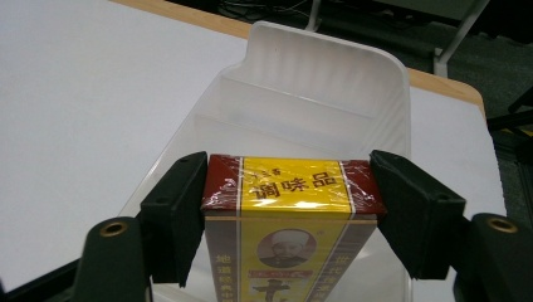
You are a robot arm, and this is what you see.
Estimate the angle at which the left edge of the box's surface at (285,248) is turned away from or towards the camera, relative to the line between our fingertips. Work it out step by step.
Normal (right, down, forward): [0.01, 0.67, -0.74]
Line between the fingertips: [1.00, 0.01, 0.01]
Result: 0 deg
